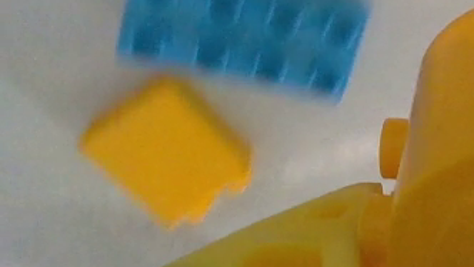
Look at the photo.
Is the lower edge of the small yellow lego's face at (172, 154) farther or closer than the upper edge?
Farther
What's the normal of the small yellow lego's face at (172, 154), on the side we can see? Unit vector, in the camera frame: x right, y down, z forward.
x=-0.07, y=0.48, z=-0.88
